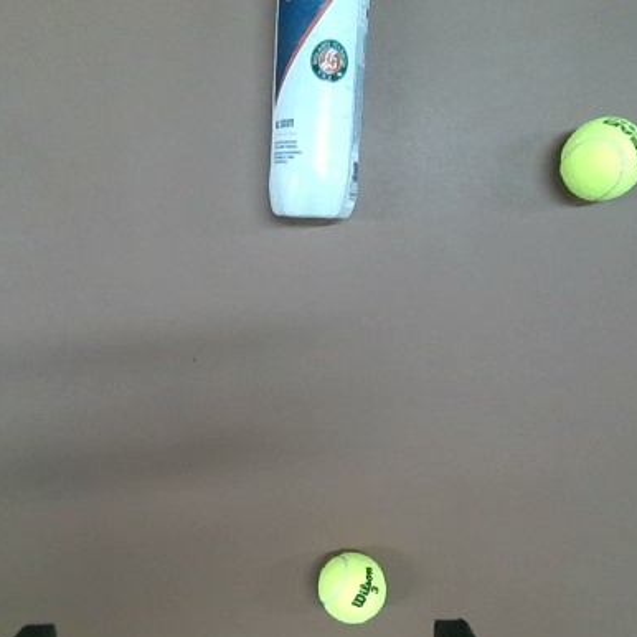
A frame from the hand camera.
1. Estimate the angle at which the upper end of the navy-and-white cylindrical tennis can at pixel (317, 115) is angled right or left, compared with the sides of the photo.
1 degree right
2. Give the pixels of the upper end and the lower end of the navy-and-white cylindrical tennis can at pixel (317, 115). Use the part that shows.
(319, 0) and (316, 218)
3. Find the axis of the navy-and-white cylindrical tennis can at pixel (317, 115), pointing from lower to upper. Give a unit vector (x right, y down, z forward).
[0.01, -0.99, -0.15]
